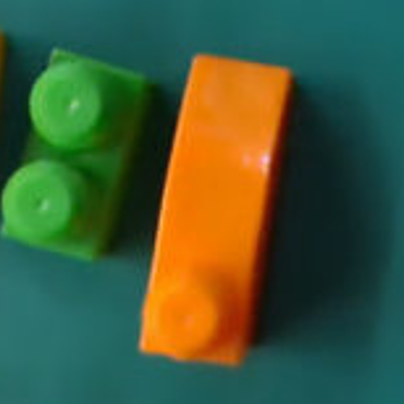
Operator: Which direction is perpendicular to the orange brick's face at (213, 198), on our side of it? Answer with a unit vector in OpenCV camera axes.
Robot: x=-0.04, y=-0.19, z=-0.98
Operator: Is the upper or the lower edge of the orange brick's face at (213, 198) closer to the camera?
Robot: lower
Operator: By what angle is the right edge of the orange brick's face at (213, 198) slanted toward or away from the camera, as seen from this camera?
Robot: 2° toward
